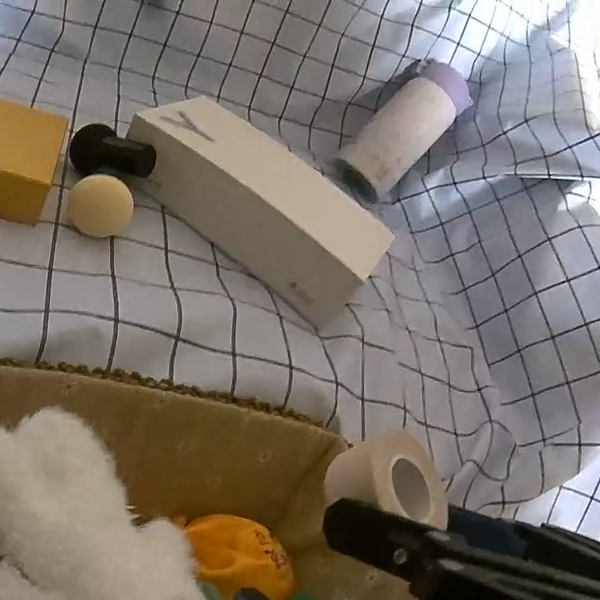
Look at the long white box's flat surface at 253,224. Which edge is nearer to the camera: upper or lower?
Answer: the upper edge
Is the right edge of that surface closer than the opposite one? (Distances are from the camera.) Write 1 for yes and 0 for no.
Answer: 1
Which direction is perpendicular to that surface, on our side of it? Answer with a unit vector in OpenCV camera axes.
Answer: (-0.37, 0.40, -0.84)
